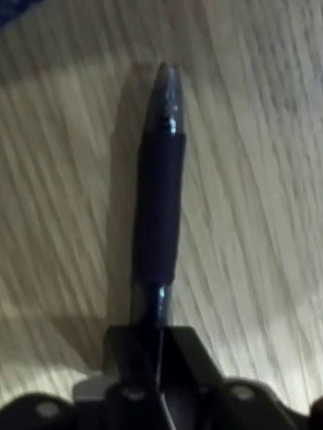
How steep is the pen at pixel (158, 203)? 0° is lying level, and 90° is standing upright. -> 2°
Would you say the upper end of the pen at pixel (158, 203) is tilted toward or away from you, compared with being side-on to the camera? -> toward
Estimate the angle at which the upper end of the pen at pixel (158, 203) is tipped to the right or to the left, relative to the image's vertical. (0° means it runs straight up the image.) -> 5° right
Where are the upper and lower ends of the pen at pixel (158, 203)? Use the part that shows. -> (169, 64) and (147, 332)
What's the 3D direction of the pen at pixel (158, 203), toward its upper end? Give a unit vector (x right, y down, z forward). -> [0.07, -0.98, -0.18]
